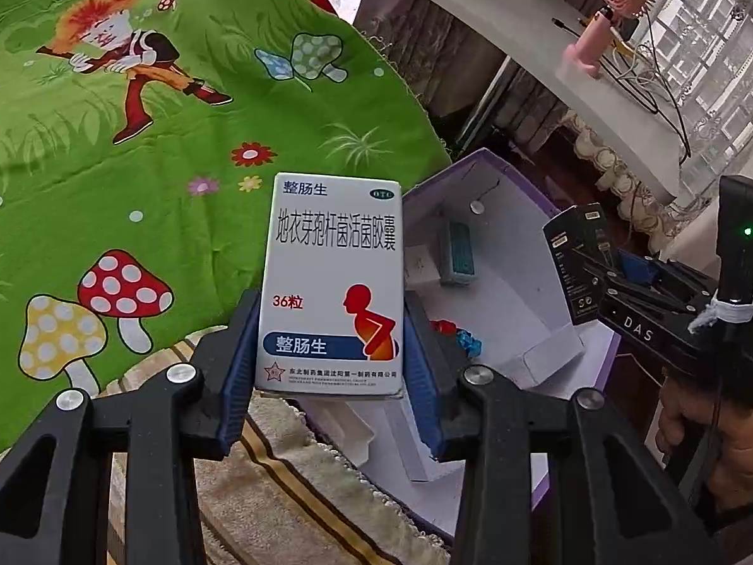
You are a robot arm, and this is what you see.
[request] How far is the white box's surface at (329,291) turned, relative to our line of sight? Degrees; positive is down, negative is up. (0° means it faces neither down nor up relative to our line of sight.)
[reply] -10
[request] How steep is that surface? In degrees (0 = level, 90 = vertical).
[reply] 18°
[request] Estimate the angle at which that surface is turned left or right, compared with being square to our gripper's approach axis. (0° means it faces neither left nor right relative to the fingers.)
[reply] Right by 2°
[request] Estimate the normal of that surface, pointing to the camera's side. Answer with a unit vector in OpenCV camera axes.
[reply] [0.16, -0.20, -0.97]
